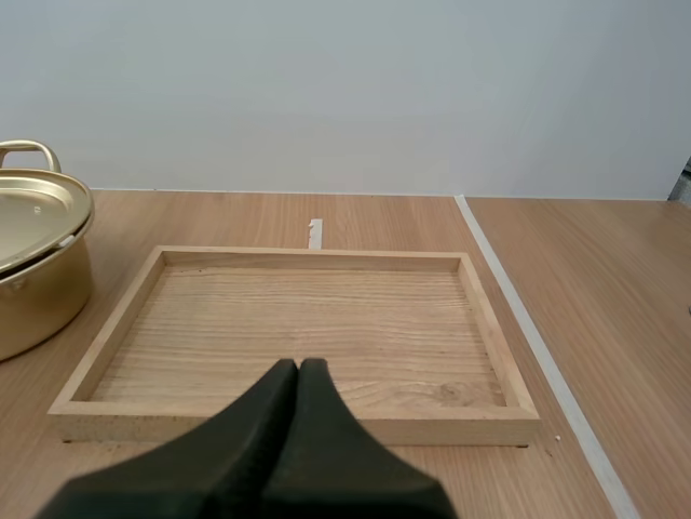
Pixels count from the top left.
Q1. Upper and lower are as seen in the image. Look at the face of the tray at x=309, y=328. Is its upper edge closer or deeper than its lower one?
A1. Deeper.

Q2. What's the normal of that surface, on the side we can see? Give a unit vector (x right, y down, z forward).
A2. x=0.04, y=-0.81, z=-0.59

